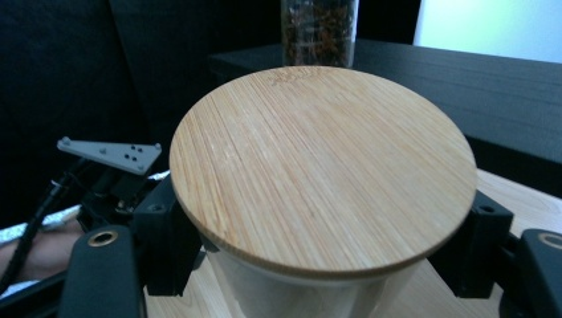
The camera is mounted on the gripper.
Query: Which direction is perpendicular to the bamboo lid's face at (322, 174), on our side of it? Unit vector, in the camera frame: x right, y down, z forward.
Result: x=0.00, y=-0.73, z=-0.68
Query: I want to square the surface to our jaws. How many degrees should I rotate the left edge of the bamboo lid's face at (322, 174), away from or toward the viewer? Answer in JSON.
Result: {"turn": "toward", "degrees": 1}
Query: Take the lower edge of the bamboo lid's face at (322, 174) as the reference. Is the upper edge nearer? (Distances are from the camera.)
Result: no
